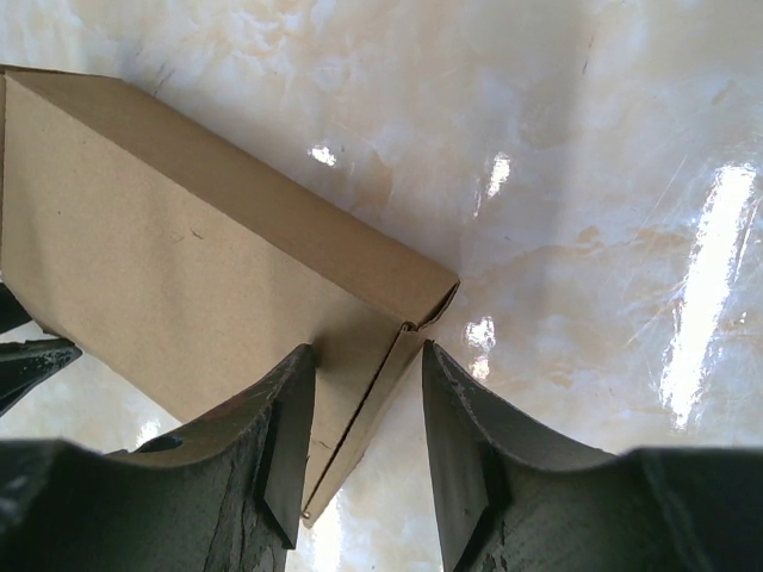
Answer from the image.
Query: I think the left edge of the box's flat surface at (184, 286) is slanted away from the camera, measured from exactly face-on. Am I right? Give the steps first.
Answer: Normal (right, down, forward): (-0.40, 0.27, -0.88)
Result: yep
